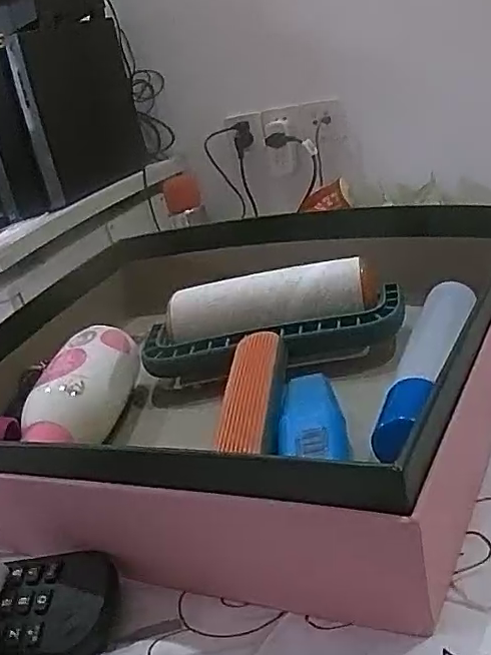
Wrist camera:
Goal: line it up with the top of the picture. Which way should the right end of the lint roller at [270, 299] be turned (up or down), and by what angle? turn it down by 11 degrees
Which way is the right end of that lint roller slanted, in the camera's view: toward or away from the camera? toward the camera
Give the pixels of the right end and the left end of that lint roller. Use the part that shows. [378, 281] and [163, 323]
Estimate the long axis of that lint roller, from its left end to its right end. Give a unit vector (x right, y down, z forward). (0.95, -0.18, -0.24)
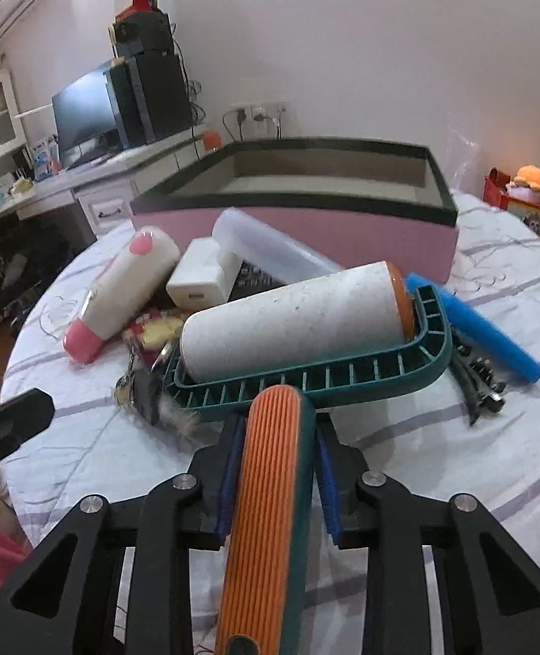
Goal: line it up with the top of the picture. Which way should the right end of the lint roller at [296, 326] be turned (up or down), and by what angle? turn it down by 14 degrees
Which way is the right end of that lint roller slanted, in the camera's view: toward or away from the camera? toward the camera
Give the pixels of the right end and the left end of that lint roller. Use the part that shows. [410, 298] and [181, 356]
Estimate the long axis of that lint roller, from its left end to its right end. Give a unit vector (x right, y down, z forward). (0.92, -0.24, -0.30)
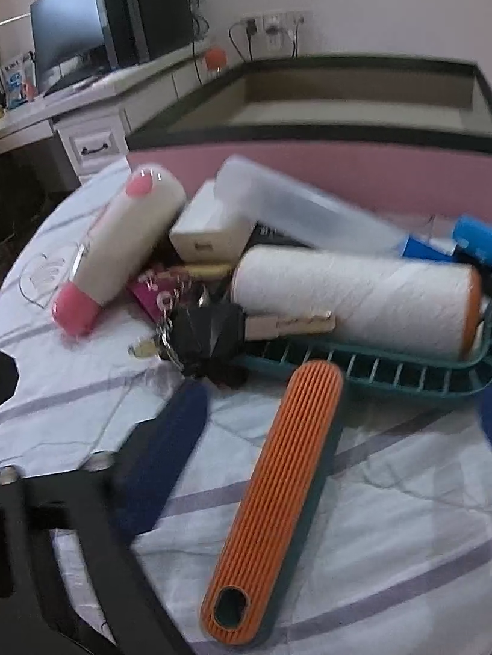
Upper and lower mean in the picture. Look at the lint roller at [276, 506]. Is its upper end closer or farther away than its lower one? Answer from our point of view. farther away
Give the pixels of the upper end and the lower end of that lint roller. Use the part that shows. [328, 362] and [224, 644]
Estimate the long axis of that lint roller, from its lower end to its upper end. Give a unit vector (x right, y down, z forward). (0.42, -0.73, 0.55)
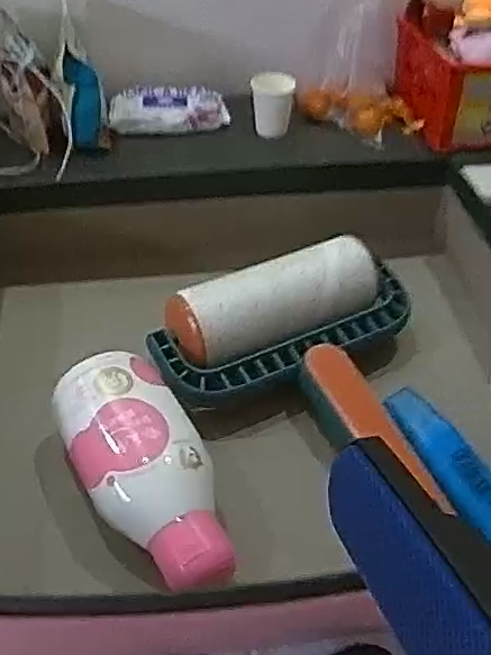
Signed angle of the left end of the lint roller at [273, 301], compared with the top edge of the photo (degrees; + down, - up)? 21
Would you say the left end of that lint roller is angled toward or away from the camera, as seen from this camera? toward the camera
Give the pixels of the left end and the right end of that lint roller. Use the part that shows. [170, 340] and [375, 260]
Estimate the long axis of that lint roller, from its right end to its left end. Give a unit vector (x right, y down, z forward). (-0.87, 0.33, -0.37)
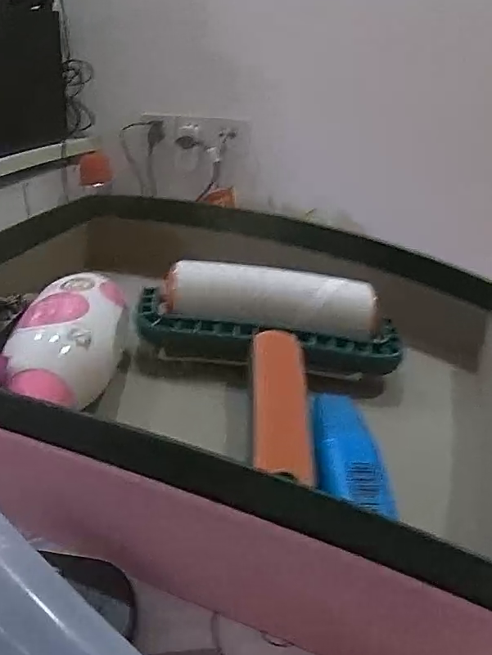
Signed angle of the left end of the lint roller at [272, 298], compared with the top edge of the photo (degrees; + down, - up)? -8
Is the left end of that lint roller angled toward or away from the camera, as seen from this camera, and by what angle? toward the camera by 4 degrees
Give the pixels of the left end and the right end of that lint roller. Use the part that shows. [164, 286] and [379, 318]
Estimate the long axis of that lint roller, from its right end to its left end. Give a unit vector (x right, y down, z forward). (-0.99, -0.12, -0.03)
